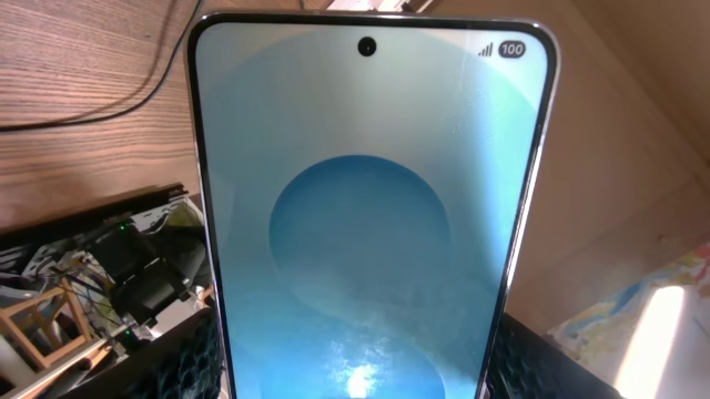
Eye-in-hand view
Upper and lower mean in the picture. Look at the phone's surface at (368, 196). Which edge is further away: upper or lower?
the lower edge

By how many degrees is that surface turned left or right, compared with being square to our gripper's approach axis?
3 deg left

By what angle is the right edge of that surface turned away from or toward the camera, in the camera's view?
2 deg toward the camera

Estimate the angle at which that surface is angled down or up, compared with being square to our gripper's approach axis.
5 deg up

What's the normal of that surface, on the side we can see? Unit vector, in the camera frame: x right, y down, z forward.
[-0.06, 0.35, -0.94]

